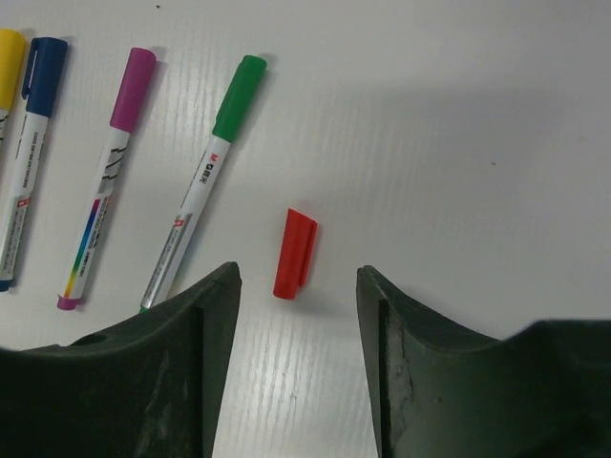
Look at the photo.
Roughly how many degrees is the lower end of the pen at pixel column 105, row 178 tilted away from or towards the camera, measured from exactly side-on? away from the camera by 6 degrees
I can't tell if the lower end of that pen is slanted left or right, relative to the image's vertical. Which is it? left
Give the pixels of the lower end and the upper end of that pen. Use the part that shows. column 66, row 310 and column 144, row 48
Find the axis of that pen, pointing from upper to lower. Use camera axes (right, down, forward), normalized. x=-0.32, y=0.95, z=0.07
